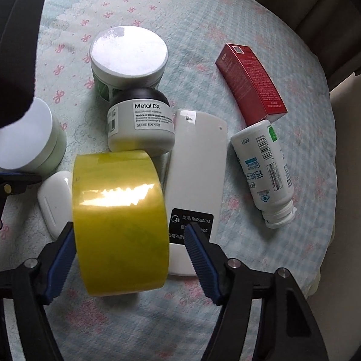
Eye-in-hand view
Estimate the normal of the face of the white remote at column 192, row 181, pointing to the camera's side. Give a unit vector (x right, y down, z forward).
(0.28, -0.15, -0.95)
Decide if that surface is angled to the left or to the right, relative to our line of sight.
Right
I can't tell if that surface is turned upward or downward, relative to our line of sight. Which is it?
Up
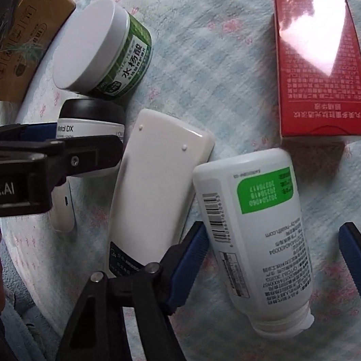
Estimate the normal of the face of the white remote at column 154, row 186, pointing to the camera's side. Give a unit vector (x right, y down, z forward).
(-0.43, 0.07, -0.90)
